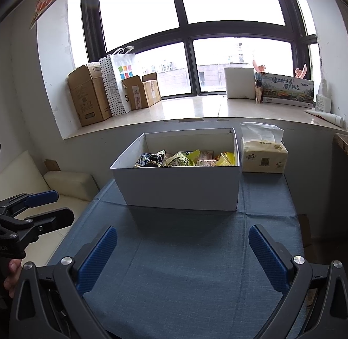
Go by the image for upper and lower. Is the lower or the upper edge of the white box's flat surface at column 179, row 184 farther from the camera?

Lower.

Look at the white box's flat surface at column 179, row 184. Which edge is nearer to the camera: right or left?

Right.

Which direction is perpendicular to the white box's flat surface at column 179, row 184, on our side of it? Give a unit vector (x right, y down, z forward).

[-0.25, 0.57, -0.79]

